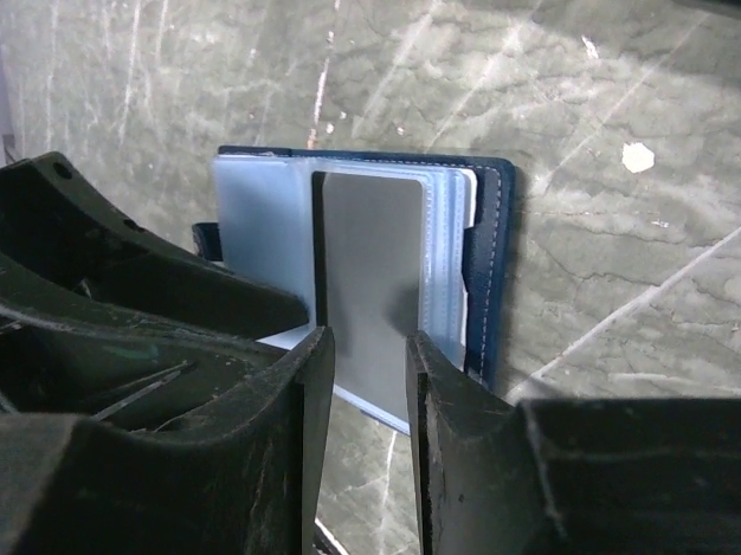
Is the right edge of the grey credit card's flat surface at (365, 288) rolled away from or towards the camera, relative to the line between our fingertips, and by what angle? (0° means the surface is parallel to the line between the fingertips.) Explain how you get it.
Normal (right, down, forward): (-0.70, 0.20, -0.68)
Line between the fingertips: (1.00, 0.01, -0.04)
Result: 42 deg towards the camera
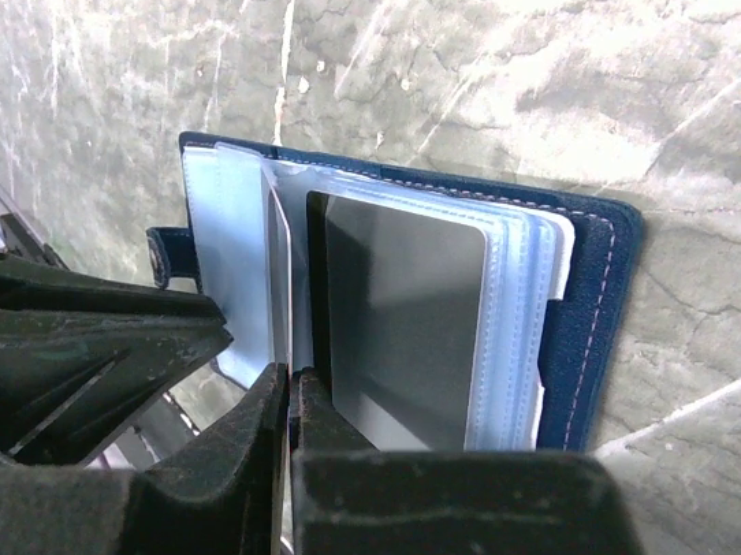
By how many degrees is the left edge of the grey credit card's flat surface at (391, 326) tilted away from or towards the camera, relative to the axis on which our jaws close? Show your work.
Normal (right, down, forward): (-0.72, 0.29, -0.63)
Line between the fingertips: (0.99, 0.01, 0.11)
Result: 51 deg away from the camera
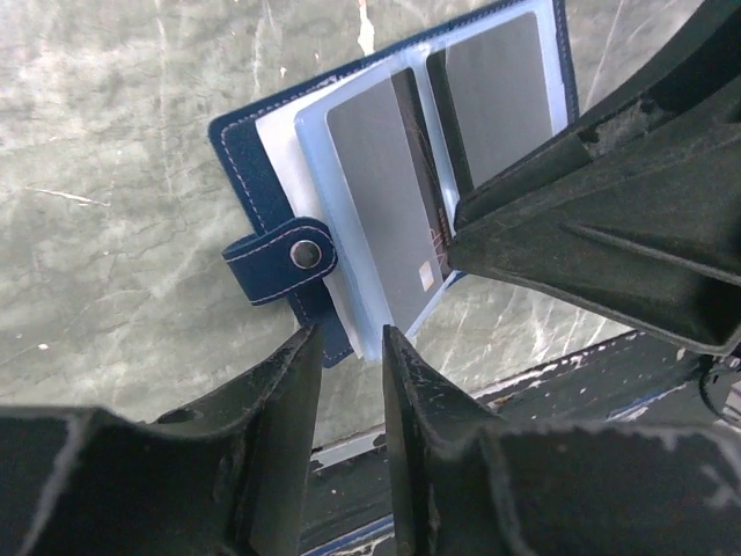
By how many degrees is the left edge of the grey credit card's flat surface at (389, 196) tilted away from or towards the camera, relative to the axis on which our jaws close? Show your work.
Normal (right, down, forward): (0.74, 0.12, -0.66)
Line between the fingertips: (1.00, 0.00, -0.02)
Result: 49 deg towards the camera
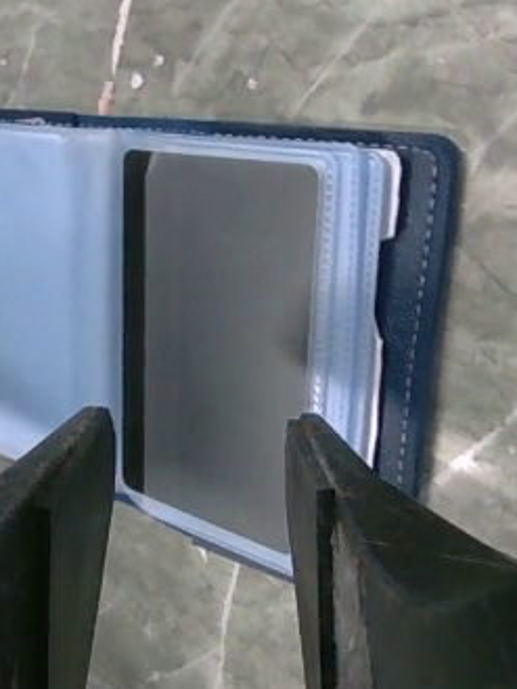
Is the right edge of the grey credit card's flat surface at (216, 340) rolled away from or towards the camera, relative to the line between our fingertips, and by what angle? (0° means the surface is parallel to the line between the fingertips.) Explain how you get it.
Normal (right, down, forward): (-0.55, 0.22, -0.80)
Line between the fingertips: (1.00, 0.00, 0.03)
Result: 35 deg towards the camera
